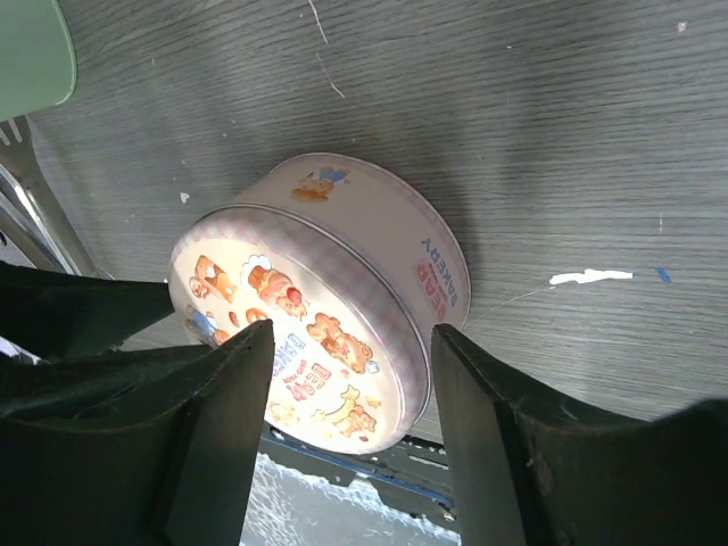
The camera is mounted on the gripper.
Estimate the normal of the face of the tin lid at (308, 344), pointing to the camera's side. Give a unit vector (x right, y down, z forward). [-0.46, 0.55, -0.70]
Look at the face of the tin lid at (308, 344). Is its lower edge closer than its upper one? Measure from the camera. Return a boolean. False
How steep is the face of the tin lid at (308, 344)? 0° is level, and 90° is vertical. 1 degree.
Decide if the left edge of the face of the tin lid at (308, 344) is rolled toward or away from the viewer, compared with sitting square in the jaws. Away from the viewer.
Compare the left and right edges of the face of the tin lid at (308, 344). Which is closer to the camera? The right edge.
